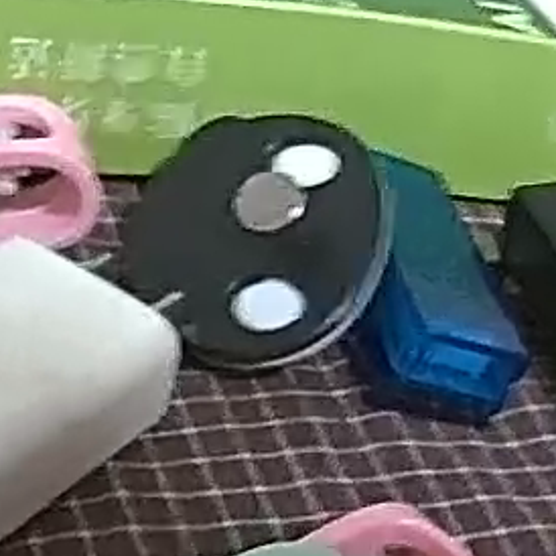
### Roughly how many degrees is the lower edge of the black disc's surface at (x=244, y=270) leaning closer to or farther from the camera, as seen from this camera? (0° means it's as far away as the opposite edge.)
36° closer

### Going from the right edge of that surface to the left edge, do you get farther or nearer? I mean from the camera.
farther

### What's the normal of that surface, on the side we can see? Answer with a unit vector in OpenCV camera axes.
x=-0.18, y=-0.57, z=-0.80

